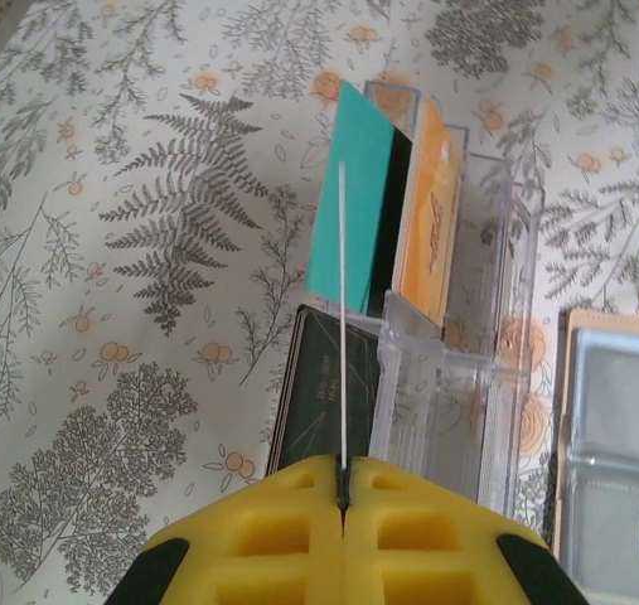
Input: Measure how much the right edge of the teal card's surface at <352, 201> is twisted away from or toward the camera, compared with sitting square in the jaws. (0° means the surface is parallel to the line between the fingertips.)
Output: away by 48 degrees
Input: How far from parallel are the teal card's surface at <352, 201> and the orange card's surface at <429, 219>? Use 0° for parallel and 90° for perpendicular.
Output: 12 degrees
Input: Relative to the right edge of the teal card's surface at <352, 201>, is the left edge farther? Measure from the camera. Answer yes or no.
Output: no
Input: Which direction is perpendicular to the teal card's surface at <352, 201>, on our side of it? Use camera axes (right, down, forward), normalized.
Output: (0.71, -0.03, -0.70)
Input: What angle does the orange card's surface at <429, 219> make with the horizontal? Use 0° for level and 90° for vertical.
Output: 63 degrees
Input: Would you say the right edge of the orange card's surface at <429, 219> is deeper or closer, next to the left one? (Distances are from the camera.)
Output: deeper
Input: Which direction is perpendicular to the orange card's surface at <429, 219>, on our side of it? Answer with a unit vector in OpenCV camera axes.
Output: (0.84, 0.03, -0.55)
